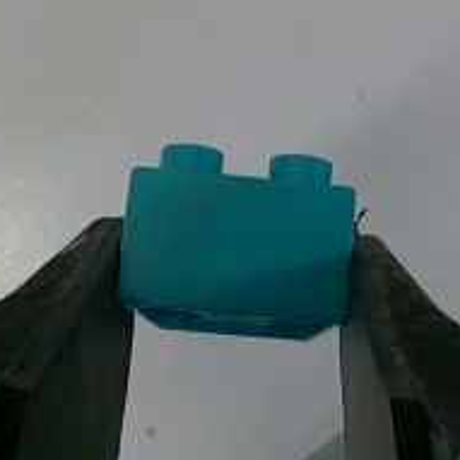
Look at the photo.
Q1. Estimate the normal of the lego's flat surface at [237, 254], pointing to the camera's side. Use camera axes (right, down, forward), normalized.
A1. [-0.02, -0.06, -1.00]

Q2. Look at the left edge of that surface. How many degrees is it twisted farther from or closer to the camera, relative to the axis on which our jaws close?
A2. 2 deg closer to the camera

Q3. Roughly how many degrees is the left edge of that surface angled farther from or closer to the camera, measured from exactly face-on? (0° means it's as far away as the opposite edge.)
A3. 1 deg farther from the camera

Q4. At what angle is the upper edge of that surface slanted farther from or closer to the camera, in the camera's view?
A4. 2 deg farther from the camera

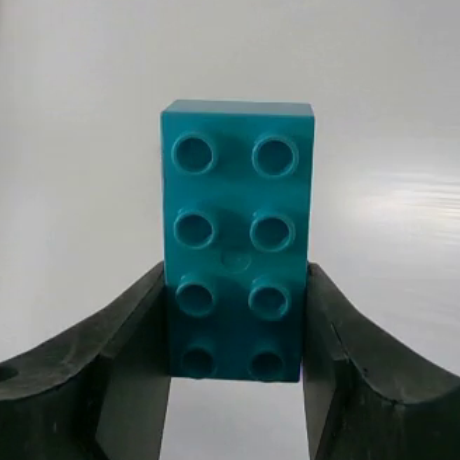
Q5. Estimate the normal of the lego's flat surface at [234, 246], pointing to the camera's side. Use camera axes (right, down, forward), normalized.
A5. [-0.11, 0.31, -0.95]

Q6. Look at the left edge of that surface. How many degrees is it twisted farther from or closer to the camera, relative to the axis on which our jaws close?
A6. 3 deg farther from the camera

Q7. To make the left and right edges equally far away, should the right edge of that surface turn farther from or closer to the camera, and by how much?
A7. Turn it 6 deg farther from the camera

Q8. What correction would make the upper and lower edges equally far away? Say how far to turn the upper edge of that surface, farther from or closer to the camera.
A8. Turn it 20 deg farther from the camera

